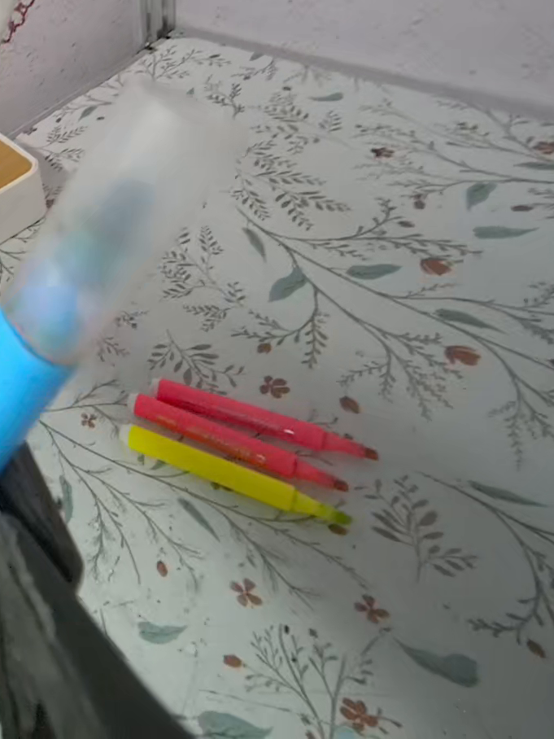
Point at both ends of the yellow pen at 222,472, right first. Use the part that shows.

350,522 and 120,432

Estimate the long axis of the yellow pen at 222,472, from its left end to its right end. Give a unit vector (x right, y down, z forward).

[0.97, 0.24, -0.04]

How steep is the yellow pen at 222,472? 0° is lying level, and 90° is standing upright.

0°

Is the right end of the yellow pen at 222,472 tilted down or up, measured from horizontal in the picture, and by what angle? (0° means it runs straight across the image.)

21° down

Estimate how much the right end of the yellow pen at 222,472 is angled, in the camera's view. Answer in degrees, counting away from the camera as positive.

-4

